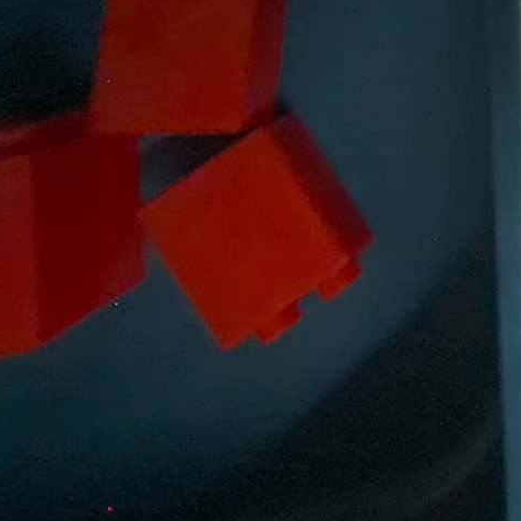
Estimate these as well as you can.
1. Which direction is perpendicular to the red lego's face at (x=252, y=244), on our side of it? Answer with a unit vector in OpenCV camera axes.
[-0.44, 0.33, -0.83]
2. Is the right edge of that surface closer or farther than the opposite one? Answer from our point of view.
closer
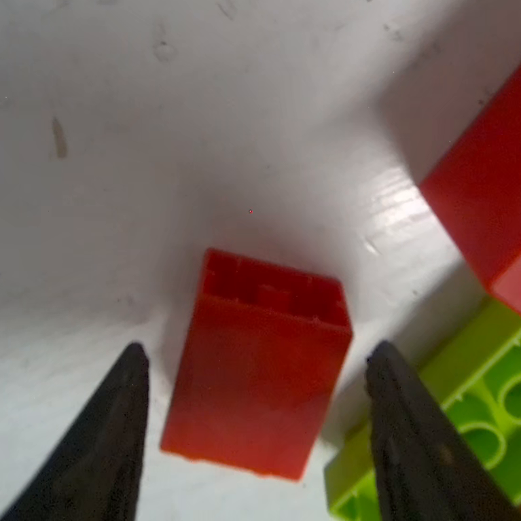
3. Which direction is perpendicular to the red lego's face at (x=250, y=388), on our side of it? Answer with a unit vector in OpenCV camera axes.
[0.00, 0.55, -0.83]
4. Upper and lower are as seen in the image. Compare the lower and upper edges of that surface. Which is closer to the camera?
the upper edge
